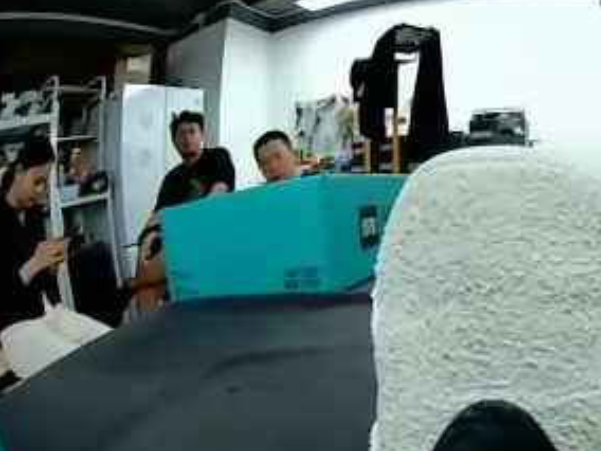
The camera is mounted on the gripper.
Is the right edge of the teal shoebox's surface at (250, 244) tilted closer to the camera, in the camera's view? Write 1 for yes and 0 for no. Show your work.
Normal (right, down, forward): (-0.55, 0.11, -0.83)
Result: 1
